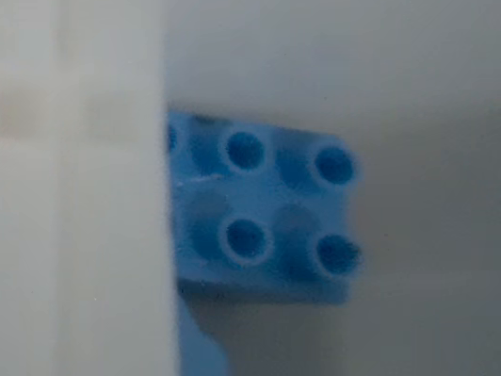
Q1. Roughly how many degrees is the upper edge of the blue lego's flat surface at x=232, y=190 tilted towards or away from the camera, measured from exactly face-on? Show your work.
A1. Normal (right, down, forward): x=0.70, y=-0.04, z=-0.71
Result: 3 degrees away

